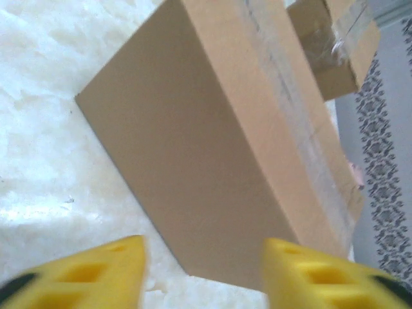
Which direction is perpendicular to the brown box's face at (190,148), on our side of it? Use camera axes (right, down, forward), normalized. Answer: [-0.57, 0.48, -0.67]
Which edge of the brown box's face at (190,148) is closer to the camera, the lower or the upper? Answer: The upper edge.
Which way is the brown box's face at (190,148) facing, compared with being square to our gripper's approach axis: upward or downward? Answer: Down.
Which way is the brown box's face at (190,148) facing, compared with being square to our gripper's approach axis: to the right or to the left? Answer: Left.
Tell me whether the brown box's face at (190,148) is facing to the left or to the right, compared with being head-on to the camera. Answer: Left.
